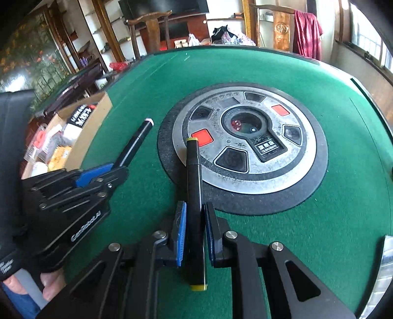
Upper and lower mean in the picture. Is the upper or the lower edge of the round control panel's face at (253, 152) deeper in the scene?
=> Upper.
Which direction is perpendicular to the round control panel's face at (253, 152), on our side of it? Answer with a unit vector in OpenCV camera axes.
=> (-0.17, -0.57, -0.81)
